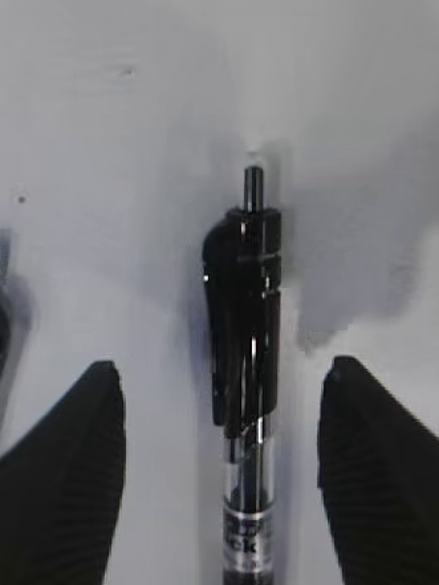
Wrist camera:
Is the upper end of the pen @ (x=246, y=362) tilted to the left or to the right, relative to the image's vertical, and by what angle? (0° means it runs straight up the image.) 0 degrees
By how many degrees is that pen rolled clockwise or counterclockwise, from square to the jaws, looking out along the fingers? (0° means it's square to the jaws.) CCW by 1 degree
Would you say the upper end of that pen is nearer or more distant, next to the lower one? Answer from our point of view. nearer
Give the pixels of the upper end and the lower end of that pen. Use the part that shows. (x=246, y=166) and (x=246, y=584)
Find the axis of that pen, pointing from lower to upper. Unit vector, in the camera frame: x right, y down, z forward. [-0.01, -0.93, -0.36]
